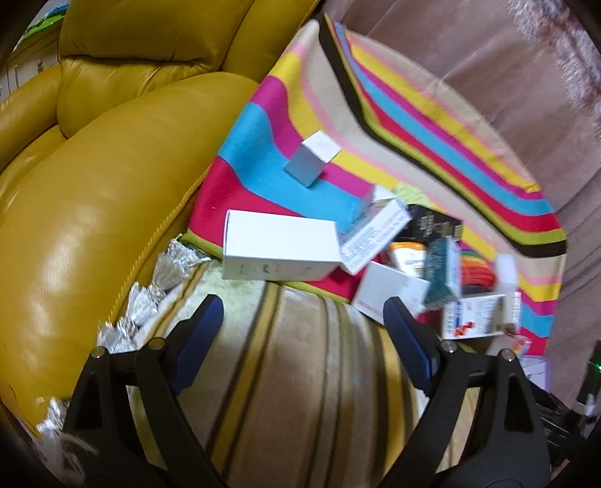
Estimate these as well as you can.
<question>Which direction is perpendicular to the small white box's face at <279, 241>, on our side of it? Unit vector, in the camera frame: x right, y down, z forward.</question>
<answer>(0.34, -0.42, -0.84)</answer>
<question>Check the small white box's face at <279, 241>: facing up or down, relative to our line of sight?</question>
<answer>up</answer>
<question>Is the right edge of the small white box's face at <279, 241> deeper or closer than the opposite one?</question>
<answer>deeper</answer>
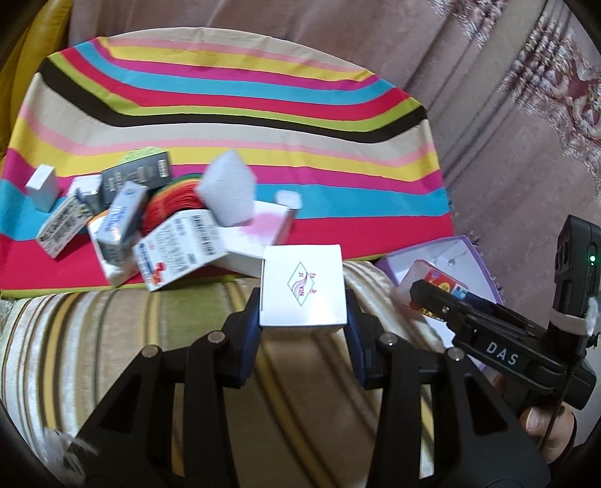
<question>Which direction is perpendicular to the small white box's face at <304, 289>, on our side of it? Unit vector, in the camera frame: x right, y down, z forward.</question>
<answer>(0.00, -0.47, -0.88)</answer>
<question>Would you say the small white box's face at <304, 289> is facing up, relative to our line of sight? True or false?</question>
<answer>true</answer>
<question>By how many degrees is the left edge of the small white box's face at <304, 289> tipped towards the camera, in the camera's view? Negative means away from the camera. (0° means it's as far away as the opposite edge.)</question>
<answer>1</answer>
